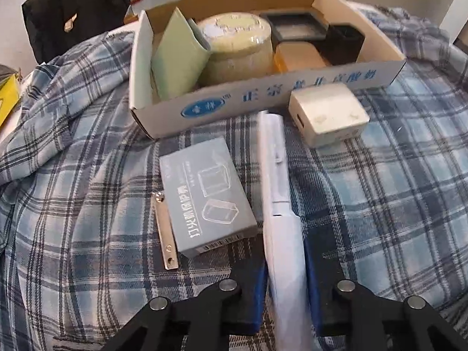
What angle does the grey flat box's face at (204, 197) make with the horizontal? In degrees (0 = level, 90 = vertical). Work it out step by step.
Normal (right, down, forward): x=-0.12, y=-0.46, z=-0.88
Up: x=-0.09, y=-0.44, z=-0.89
Result: 2°
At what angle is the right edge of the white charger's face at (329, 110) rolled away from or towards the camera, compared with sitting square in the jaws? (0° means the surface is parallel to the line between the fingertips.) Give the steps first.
Normal (right, down, forward): x=-0.08, y=-0.42, z=-0.90
Line between the fingertips: x=0.98, y=0.00, z=-0.21
Result: 6° away from the camera
